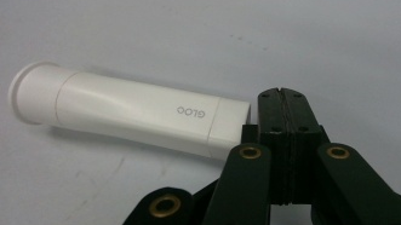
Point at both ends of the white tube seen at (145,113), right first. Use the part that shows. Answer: (245,132) and (9,87)
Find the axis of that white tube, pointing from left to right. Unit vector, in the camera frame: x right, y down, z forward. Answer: [0.95, 0.19, -0.25]
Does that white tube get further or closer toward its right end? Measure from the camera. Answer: Closer
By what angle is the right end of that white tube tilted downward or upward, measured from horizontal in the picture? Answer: Down by 11 degrees
